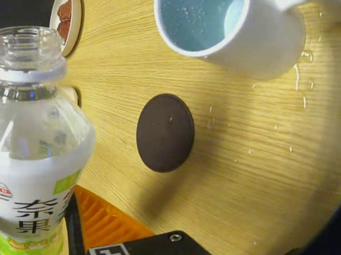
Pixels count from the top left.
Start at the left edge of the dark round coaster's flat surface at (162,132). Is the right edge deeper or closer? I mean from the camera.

Closer.

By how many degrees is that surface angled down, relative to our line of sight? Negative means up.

1

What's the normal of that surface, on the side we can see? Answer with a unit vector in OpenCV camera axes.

[-0.66, 0.00, -0.75]

